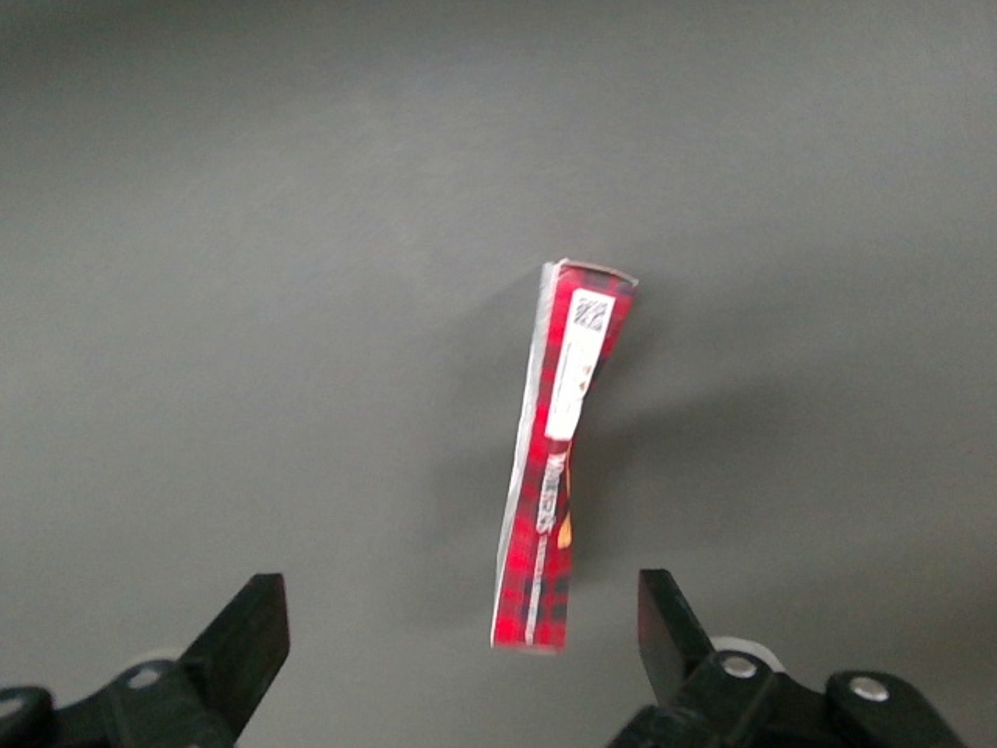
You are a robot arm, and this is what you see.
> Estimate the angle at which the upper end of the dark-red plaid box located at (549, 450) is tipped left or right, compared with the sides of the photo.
Right by 9 degrees.
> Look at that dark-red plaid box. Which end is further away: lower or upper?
Lower.
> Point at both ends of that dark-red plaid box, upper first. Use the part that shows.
(580, 261) and (516, 650)
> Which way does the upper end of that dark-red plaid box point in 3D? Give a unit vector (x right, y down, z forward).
x=0.14, y=-0.98, z=-0.16
